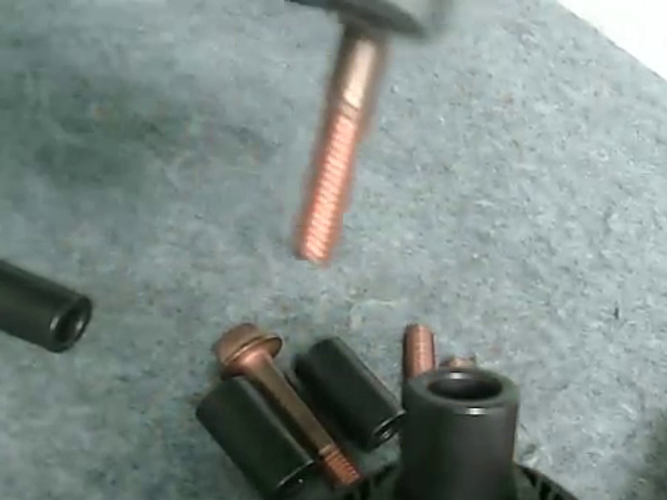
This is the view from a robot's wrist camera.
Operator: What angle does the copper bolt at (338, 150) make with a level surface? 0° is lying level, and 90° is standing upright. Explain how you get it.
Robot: Ends: upper (368, 32); lower (310, 260)
Axis, lower to upper (right, down, forward): (0.26, -0.96, -0.04)
Up: (0.18, -0.68, -0.71)
Result: 47°.
